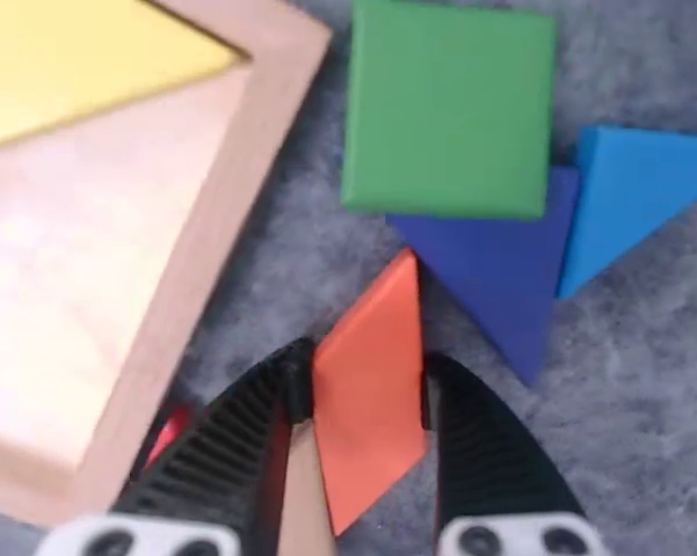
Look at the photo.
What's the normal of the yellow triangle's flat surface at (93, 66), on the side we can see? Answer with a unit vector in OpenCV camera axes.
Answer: x=0.03, y=0.36, z=-0.93
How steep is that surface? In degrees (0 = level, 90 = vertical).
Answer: 2 deg.
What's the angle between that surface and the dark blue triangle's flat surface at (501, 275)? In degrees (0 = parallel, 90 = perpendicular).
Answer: 2 deg.
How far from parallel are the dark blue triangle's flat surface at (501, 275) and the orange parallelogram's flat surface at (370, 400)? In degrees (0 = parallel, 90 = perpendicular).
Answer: 4 deg.
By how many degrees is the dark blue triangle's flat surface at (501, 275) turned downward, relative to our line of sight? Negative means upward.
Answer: 19
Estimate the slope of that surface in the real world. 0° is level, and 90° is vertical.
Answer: 1 deg.
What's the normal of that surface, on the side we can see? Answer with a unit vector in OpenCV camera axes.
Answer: x=0.02, y=0.32, z=-0.95
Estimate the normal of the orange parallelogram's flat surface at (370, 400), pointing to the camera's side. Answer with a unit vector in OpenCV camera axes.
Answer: x=0.00, y=0.39, z=-0.92
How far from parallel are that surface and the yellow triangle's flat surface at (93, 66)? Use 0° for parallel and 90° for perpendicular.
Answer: 2 deg.
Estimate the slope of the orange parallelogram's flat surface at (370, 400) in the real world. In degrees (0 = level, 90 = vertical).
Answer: 4 deg.
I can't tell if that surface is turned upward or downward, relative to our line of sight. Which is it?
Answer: Down.
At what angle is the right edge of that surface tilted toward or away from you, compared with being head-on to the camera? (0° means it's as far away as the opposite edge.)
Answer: Away by 3 deg.
